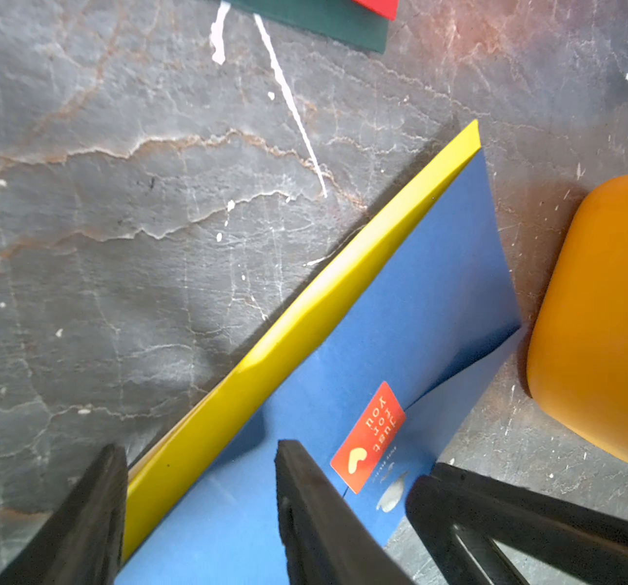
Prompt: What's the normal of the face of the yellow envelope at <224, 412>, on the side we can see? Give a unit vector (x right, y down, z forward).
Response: [0.69, 0.13, -0.71]

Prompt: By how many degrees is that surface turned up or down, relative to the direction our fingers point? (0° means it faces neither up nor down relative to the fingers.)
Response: Up by 20 degrees

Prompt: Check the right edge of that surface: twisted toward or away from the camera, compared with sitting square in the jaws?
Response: Away

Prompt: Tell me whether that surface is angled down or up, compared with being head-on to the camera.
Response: Down

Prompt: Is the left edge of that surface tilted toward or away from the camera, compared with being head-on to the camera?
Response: Toward

